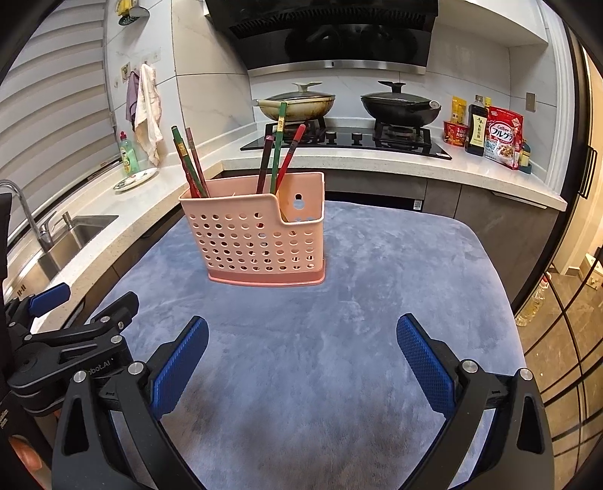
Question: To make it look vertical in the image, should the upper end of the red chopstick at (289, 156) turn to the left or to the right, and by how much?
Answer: Turn it 24 degrees left

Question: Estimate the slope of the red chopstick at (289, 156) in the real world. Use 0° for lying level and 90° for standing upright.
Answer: 59 degrees

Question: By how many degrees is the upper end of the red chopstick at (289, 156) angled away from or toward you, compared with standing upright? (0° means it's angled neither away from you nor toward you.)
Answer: 13 degrees away

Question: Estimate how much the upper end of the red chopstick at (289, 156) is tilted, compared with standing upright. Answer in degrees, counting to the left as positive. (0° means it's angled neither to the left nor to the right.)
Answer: -29

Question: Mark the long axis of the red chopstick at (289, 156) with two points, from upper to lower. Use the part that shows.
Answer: (303, 124) and (275, 189)

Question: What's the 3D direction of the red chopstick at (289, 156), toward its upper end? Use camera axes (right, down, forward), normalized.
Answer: [0.40, -0.84, -0.36]

